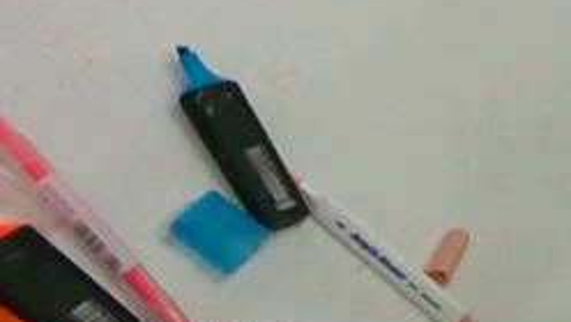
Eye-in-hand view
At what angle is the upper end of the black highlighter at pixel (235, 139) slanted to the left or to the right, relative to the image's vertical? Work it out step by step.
Ends: upper (180, 47); lower (289, 227)
Result: 31 deg left

